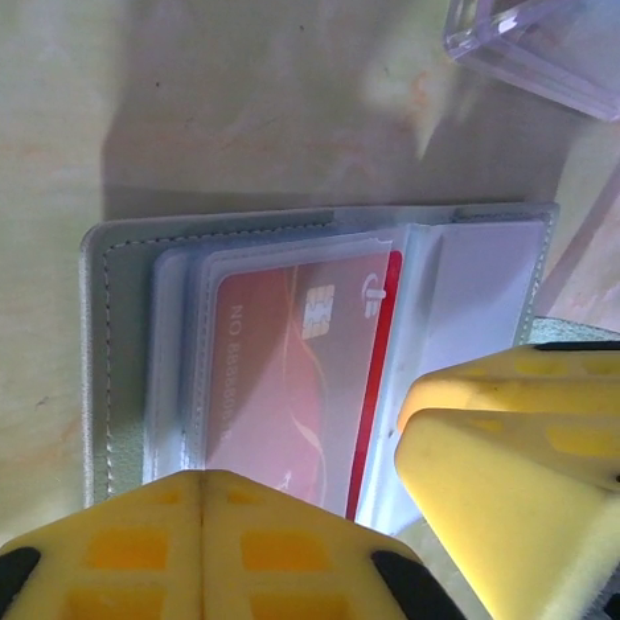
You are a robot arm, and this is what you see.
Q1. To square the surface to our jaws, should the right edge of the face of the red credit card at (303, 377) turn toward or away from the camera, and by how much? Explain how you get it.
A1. Normal (right, down, forward): [0.73, 0.29, -0.62]
Line between the fingertips: [0.98, 0.01, 0.20]
Result: turn it toward the camera by 36°

